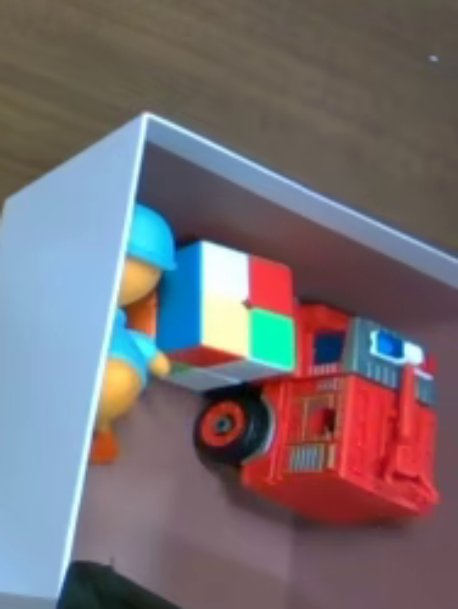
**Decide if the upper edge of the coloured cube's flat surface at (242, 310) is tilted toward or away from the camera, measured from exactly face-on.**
away from the camera

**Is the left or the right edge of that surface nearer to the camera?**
the left edge

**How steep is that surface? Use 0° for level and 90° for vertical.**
3°

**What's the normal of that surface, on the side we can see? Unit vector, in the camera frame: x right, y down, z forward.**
[0.68, -0.26, -0.68]

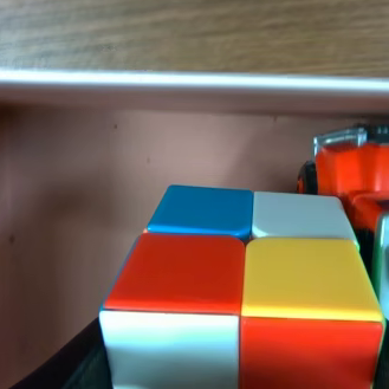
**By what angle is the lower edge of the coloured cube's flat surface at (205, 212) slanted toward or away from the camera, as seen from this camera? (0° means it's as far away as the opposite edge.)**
57° toward the camera

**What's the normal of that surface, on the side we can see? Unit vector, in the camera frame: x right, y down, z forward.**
[-0.01, -0.86, -0.51]

